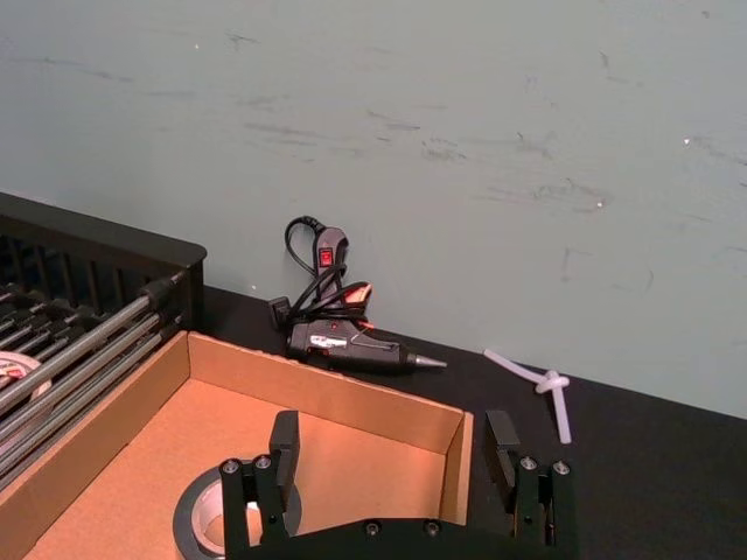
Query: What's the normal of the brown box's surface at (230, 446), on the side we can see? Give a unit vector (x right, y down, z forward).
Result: [0.14, -0.86, -0.48]
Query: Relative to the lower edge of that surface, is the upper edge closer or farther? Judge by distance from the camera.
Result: farther
